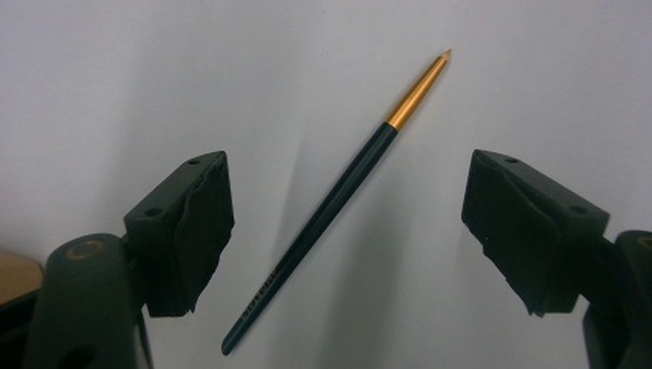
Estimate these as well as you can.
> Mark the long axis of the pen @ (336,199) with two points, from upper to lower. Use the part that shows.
(449,49) and (221,351)
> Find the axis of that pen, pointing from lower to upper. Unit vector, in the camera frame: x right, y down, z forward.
x=0.60, y=-0.80, z=-0.01
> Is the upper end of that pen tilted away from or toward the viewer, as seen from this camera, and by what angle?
2° toward
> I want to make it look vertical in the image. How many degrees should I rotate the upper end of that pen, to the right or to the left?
turn it 37° left
